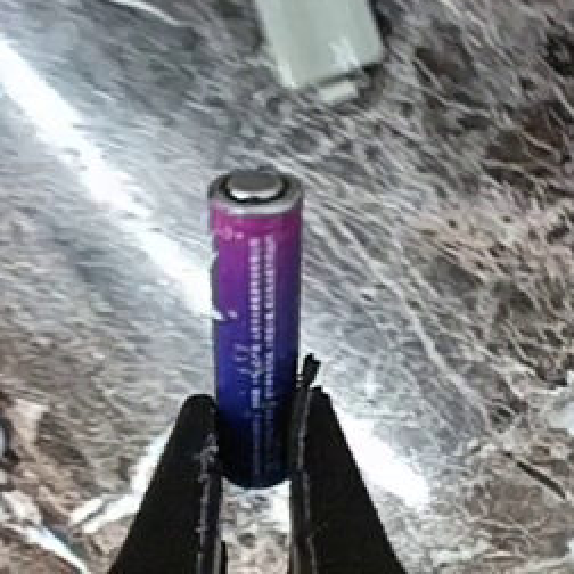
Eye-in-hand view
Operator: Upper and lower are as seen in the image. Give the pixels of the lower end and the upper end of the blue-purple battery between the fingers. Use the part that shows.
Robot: (257, 486) and (253, 171)
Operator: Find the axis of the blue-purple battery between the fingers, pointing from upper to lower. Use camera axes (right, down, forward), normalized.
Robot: [0.00, 0.87, 0.49]
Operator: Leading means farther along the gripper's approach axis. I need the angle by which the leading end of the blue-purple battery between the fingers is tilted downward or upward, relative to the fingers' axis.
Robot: 75 degrees upward.
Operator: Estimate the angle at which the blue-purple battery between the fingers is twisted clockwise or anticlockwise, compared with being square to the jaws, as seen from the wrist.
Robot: 0 degrees.
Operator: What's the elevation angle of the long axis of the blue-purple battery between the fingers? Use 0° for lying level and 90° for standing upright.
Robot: 10 degrees.
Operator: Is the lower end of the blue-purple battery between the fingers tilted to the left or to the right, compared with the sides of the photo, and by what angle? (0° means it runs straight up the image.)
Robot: 1 degree to the right.
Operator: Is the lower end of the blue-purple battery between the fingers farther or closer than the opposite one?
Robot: Farther.
